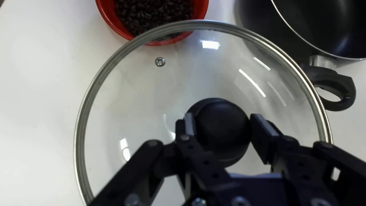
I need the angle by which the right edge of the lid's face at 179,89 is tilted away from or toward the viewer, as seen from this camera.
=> 5° away from the viewer
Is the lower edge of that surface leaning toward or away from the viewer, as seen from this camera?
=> Toward the viewer
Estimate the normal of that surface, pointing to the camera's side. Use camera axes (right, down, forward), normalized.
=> [0.10, -0.22, -0.97]
